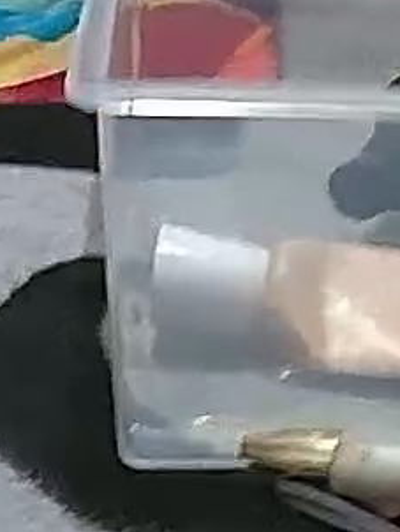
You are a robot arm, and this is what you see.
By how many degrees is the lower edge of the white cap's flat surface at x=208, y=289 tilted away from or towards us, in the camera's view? Away from us by 34 deg
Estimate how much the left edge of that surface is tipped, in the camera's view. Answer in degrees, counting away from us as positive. 0
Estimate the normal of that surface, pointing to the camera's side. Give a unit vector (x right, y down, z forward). [-0.01, 0.54, -0.84]
